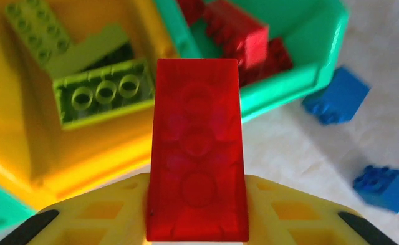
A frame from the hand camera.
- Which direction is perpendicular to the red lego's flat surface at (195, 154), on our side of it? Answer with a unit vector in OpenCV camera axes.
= x=0.04, y=-0.24, z=-0.97
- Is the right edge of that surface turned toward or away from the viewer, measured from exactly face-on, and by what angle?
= Away by 1°
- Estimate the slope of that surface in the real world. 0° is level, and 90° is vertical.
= 11°
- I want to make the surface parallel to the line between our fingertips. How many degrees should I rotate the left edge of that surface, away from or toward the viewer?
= Turn it away from the viewer by 1°
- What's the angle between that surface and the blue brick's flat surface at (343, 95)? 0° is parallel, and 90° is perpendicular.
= 10°
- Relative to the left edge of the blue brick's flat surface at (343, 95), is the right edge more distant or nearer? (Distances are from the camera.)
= More distant
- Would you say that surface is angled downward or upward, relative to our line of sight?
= Up
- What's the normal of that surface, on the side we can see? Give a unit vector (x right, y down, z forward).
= x=0.13, y=-0.10, z=-0.99
